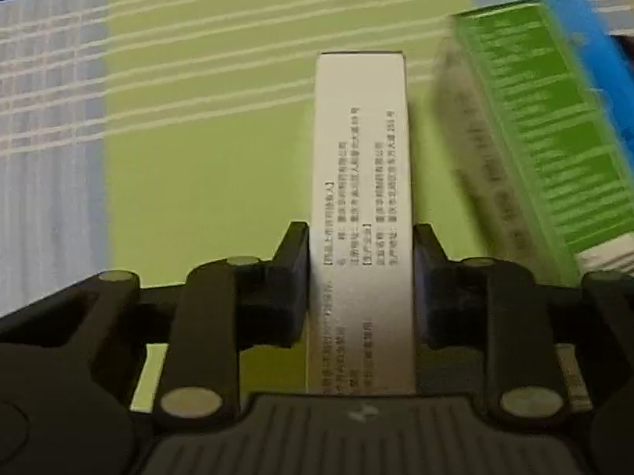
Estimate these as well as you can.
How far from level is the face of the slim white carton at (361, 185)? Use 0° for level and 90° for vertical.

3°

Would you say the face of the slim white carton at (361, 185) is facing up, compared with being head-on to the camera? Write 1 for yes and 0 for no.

1

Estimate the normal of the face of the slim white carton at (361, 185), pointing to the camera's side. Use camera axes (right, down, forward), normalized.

(-0.09, -0.20, -0.97)

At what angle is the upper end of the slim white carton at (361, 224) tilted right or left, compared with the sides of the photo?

left by 2°

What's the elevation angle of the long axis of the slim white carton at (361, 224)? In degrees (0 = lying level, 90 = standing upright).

0°

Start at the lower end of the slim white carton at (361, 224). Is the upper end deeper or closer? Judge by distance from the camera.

deeper

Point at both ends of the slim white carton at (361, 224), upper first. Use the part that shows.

(356, 52) and (367, 394)

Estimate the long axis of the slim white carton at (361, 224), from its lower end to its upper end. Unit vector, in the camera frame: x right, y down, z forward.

(-0.01, -0.98, 0.19)

